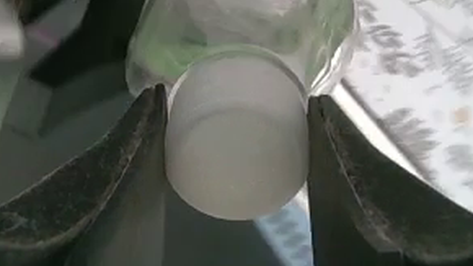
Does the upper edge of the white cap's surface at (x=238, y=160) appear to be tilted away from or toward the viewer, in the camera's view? toward
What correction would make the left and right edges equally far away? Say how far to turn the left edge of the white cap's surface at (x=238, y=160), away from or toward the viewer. turn it 1 degree away from the viewer
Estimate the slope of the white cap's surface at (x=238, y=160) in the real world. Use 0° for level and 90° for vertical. 39 degrees
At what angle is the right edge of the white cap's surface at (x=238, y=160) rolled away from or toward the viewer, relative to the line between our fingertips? 2 degrees away
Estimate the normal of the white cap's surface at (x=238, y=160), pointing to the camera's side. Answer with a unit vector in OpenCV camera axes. [0.01, 0.40, -0.92]
